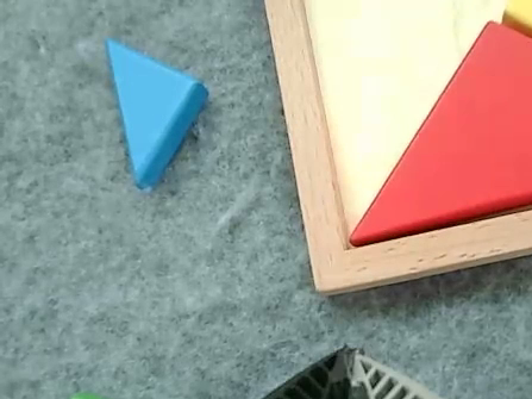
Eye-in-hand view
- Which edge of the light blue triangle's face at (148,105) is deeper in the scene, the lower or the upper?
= Upper.
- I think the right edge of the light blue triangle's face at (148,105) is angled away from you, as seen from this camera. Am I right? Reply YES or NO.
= NO
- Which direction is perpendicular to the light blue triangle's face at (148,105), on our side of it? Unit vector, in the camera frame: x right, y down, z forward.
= x=-0.32, y=-0.29, z=-0.90
